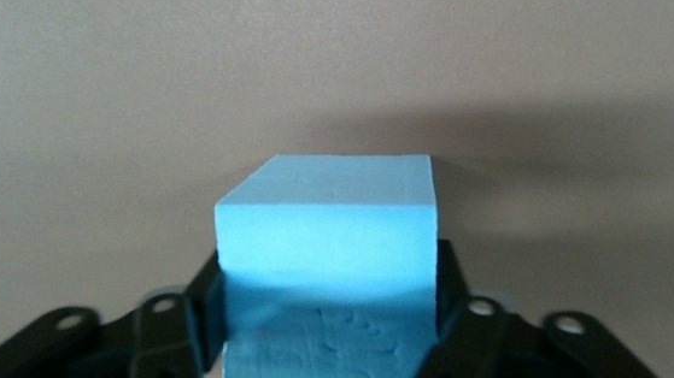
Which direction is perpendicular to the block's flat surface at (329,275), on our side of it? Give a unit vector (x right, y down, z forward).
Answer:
x=-0.15, y=0.19, z=-0.97
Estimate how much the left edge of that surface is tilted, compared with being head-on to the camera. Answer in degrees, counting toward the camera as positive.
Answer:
-10
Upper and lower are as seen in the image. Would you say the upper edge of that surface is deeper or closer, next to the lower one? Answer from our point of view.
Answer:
closer
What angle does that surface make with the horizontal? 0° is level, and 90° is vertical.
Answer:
5 deg
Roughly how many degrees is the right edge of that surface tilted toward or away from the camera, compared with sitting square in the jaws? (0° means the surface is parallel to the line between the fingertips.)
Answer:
5 deg toward the camera
